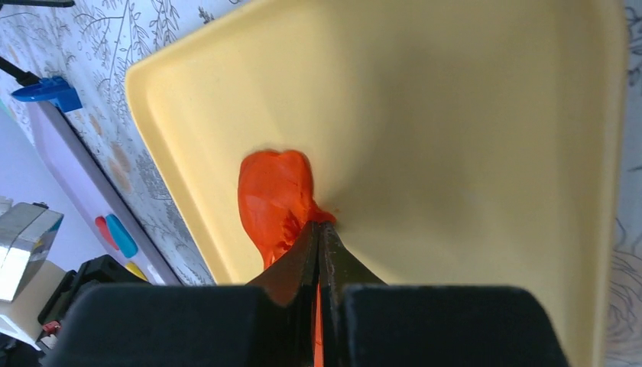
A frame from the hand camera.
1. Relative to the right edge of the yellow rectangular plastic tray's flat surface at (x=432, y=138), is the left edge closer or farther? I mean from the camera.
Farther
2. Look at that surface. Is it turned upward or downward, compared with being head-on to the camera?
Down
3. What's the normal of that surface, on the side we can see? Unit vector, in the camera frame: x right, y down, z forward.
[-0.60, 0.45, -0.66]
